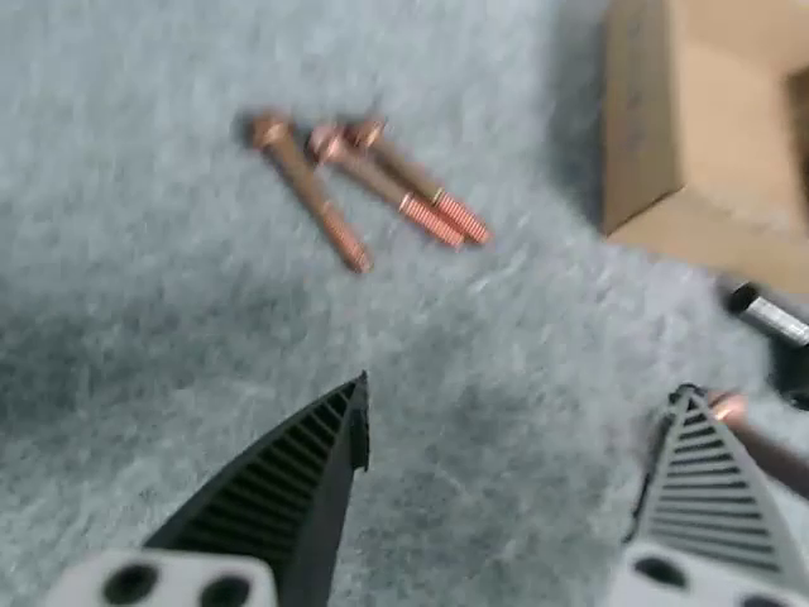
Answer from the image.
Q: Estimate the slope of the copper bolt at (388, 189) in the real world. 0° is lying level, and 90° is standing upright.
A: 5°
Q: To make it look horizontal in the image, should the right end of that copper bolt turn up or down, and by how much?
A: Turn it up by 37°
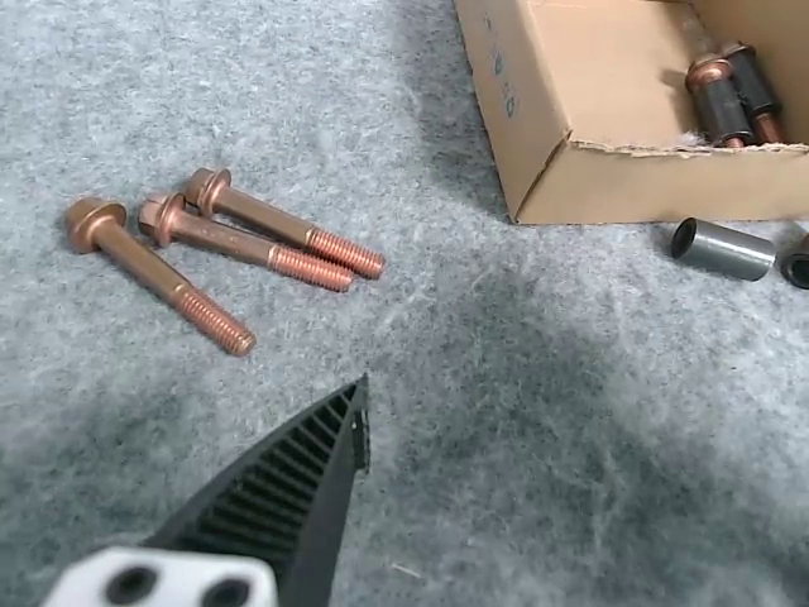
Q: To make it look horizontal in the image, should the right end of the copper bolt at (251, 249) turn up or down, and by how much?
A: Turn it up by 19°
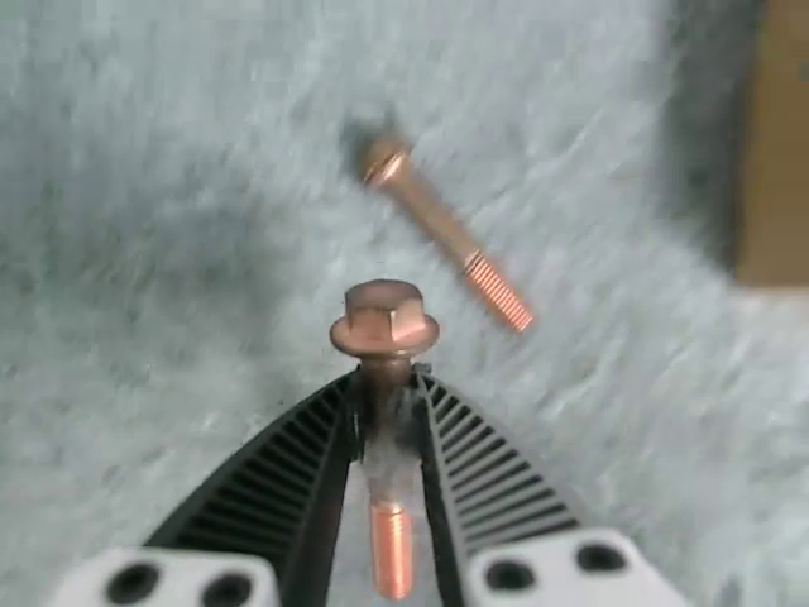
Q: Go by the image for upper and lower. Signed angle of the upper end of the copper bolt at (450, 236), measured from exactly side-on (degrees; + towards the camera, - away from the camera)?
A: 2
